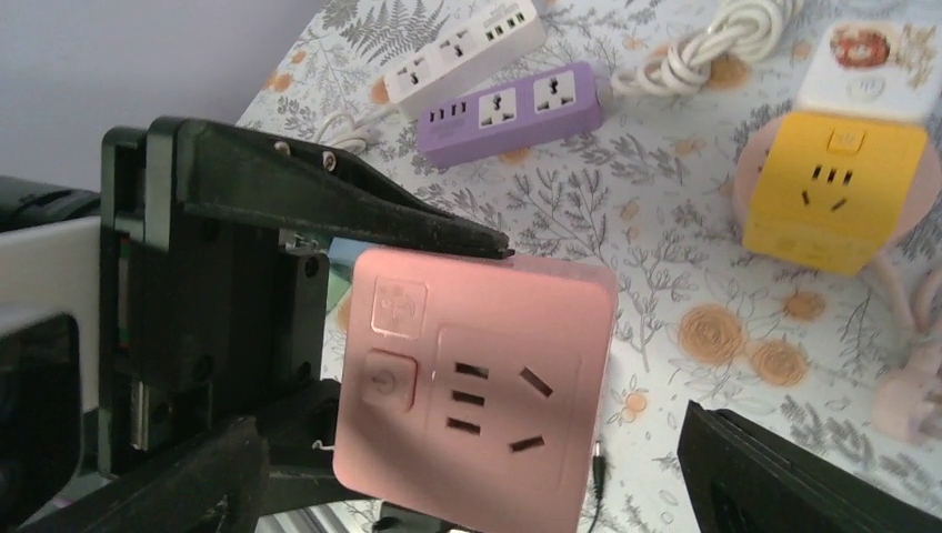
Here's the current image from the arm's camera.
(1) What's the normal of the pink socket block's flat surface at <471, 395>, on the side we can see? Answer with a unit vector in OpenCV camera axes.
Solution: x=-0.30, y=0.05, z=-0.95
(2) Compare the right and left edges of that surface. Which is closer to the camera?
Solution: right
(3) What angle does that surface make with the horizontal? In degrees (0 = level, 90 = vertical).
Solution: 24°
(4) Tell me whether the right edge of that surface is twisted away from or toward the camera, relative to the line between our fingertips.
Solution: toward
